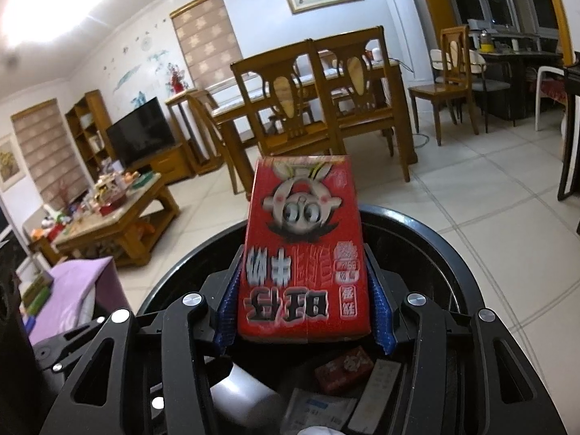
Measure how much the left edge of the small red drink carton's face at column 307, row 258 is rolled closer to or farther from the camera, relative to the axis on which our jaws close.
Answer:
3° farther
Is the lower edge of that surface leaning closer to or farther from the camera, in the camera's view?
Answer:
Closer
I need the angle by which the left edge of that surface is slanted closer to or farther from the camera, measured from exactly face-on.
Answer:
1° farther
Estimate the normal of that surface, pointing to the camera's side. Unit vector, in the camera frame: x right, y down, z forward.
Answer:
[-0.08, -0.48, -0.87]
